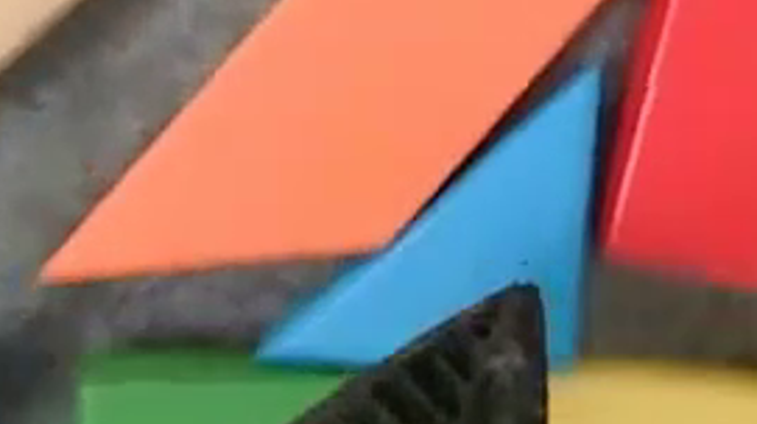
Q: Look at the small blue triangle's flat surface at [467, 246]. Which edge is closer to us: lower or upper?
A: Upper.
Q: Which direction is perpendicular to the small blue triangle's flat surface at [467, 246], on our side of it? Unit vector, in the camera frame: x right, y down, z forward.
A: (0.05, 0.26, -0.96)
